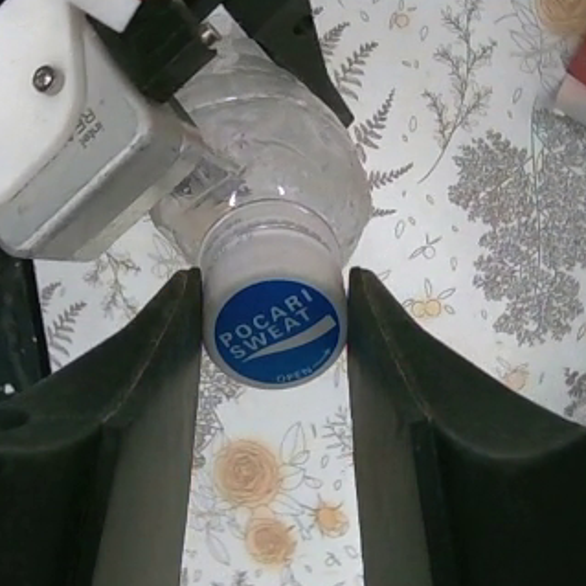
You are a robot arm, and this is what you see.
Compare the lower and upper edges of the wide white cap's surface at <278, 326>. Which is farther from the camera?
lower
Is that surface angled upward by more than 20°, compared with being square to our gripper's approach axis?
yep
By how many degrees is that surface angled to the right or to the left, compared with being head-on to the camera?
right by 5°
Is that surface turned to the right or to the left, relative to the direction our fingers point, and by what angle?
right by 6°
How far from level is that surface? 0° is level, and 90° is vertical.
21°
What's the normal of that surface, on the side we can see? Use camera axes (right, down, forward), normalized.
(0.10, 0.43, -0.90)
